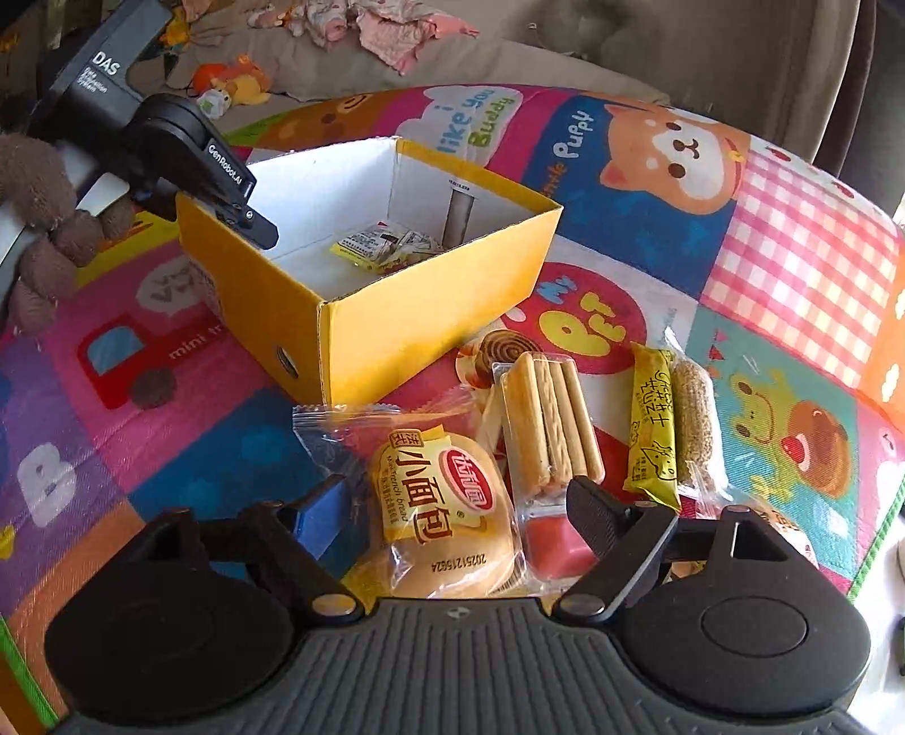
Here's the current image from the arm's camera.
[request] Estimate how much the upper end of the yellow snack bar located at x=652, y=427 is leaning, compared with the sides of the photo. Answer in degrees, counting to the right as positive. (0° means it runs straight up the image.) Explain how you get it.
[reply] Ends: upper x=650, y=341; lower x=649, y=512
Result: 0
